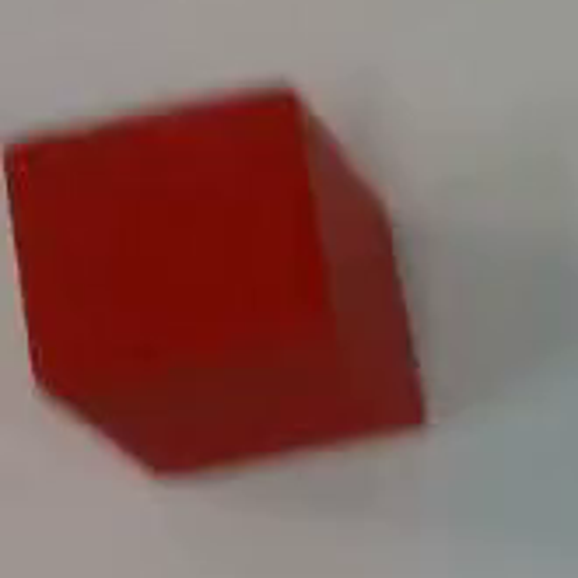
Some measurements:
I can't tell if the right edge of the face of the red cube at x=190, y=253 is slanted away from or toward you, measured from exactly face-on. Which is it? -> Toward me
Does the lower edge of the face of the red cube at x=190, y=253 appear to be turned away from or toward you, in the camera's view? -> Toward me
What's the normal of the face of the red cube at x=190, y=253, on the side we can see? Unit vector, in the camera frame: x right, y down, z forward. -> [-0.31, -0.42, -0.85]
